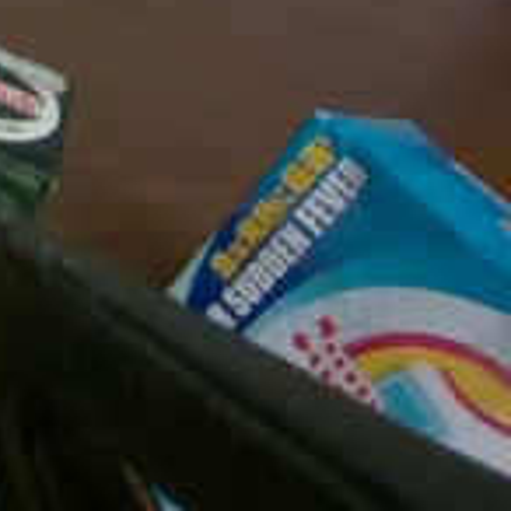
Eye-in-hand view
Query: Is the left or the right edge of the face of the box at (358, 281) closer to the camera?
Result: right
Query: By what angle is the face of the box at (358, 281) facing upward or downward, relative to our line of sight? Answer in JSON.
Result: {"direction": "down", "degrees": 3}
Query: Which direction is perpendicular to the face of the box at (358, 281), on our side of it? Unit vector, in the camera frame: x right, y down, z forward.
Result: (-0.64, 0.02, -0.77)
